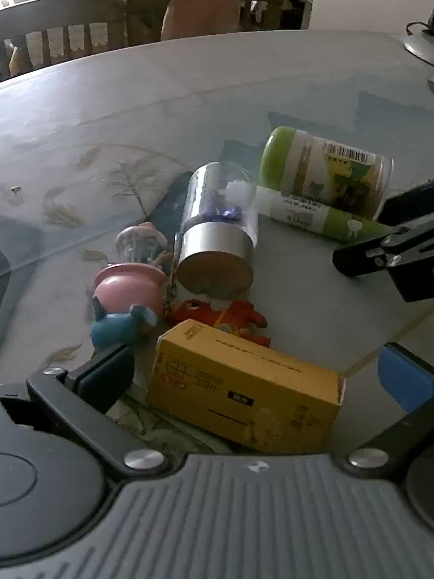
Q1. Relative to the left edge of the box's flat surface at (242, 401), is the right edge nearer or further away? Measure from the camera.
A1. Nearer

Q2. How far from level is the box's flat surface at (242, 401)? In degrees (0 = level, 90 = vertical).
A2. 49 deg

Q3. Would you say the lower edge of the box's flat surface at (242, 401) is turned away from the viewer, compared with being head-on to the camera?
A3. Yes

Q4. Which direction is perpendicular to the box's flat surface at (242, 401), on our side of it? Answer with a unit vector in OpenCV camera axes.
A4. x=-0.29, y=0.18, z=-0.94

